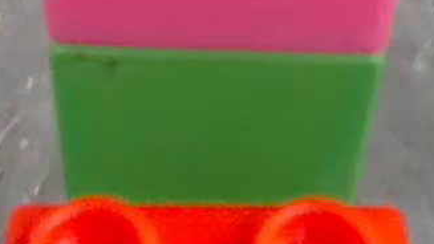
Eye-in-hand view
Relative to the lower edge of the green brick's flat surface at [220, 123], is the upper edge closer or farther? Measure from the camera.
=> closer
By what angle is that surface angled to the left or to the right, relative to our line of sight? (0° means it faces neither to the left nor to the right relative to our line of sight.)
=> 2 deg to the right
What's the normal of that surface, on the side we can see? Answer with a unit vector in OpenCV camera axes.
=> [0.02, 0.67, -0.74]
